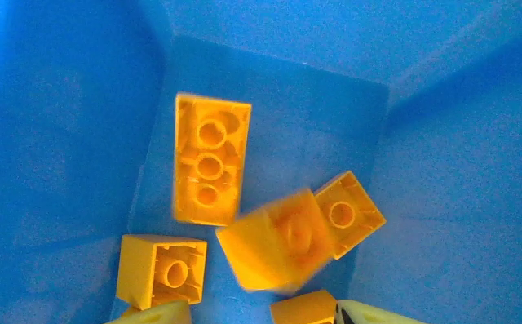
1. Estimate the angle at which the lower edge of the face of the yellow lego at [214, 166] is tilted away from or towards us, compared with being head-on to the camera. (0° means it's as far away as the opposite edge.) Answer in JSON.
{"direction": "towards", "degrees": 7}
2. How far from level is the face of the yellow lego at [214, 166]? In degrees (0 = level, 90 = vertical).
1°.
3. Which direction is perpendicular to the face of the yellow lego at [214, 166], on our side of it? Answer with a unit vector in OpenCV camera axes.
[0.07, -0.13, -0.99]
